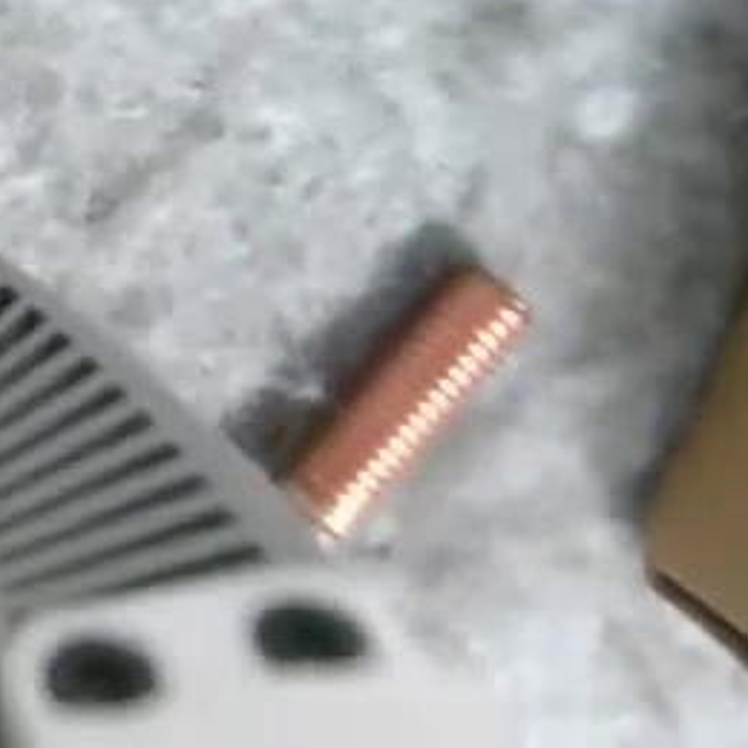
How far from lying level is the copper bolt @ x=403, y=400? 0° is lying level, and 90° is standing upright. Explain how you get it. Ends: upper x=502, y=283; lower x=305, y=515
Axis, lower to upper (right, down, forward): [0.63, -0.77, 0.10]
Up: [0.51, 0.41, -0.76]
Result: 4°
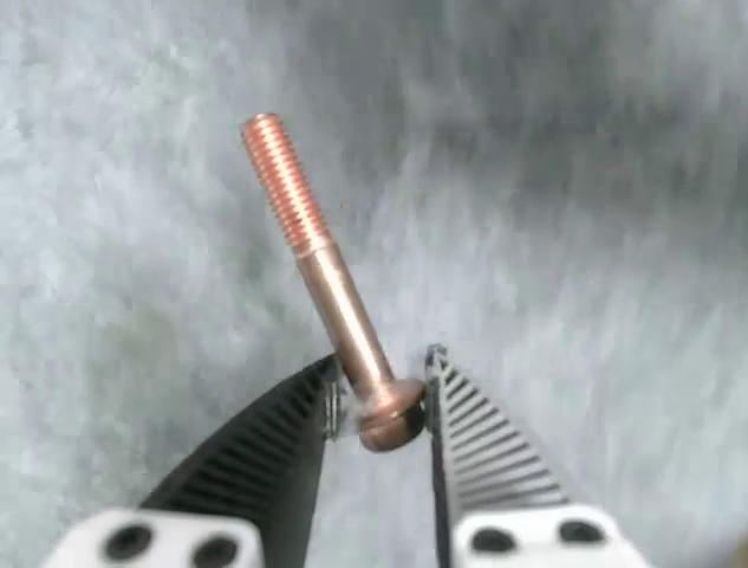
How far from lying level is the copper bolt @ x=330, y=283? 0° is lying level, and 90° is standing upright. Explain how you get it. Ends: lower x=404, y=444; upper x=254, y=117
Axis, upper to lower (right, down, forward): [0.42, 0.91, 0.01]
Up: [-0.15, 0.33, -0.93]
Result: 13°
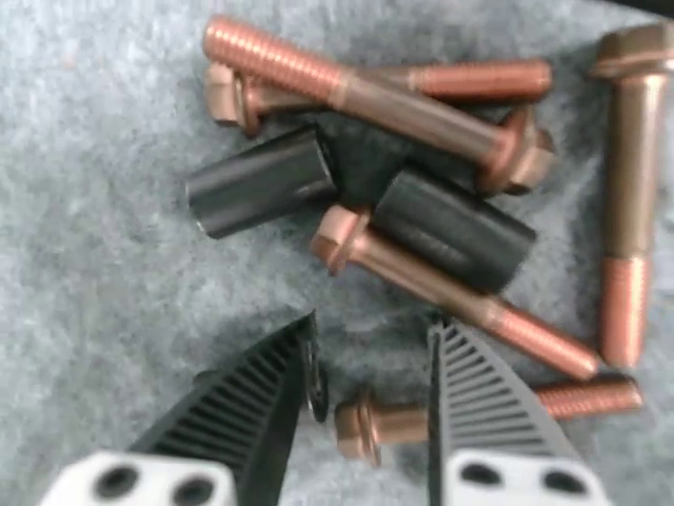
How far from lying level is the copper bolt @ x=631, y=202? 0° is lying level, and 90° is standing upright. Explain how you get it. Ends: upper x=642, y=26; lower x=618, y=366
Axis, lower to upper (right, down, forward): [-0.07, -0.97, -0.23]
Up: [-0.17, 0.23, -0.96]
Result: 1°
